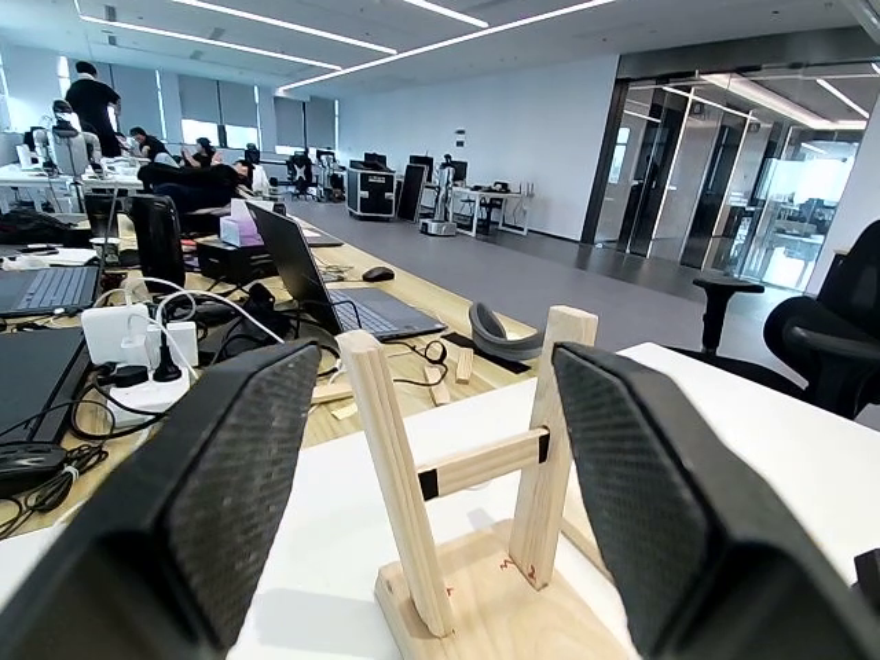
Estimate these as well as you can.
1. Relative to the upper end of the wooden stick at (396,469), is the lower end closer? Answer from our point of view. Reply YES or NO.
NO
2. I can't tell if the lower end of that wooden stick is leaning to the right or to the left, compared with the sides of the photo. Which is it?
To the right
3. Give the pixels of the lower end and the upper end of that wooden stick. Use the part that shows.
(440,638) and (359,330)
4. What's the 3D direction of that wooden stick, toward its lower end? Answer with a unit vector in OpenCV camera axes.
[0.16, 0.91, 0.39]
